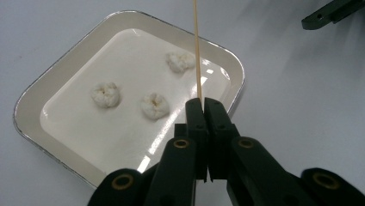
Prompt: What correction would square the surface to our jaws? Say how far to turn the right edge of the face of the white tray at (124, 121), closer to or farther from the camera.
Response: turn it closer to the camera by 1°

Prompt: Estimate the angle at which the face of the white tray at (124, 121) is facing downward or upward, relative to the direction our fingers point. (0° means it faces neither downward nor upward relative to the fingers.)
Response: up by 43°

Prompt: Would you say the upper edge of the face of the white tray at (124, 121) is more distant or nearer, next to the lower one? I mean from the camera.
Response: more distant

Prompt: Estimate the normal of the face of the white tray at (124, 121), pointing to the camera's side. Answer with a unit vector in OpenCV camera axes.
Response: [0.01, -0.43, -0.90]

